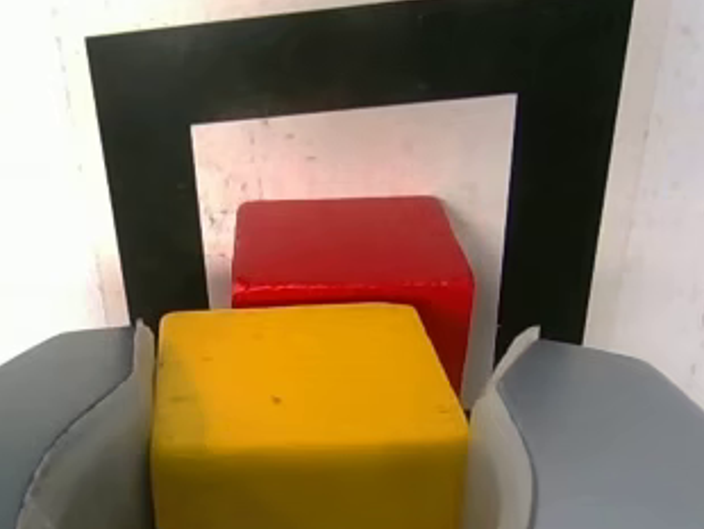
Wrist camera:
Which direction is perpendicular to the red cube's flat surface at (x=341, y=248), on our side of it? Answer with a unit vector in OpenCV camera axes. x=0.01, y=-0.90, z=-0.43
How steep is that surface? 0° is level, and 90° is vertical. 89°
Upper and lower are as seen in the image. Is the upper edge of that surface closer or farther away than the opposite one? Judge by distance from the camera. farther away
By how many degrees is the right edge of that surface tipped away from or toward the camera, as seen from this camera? 1° away from the camera
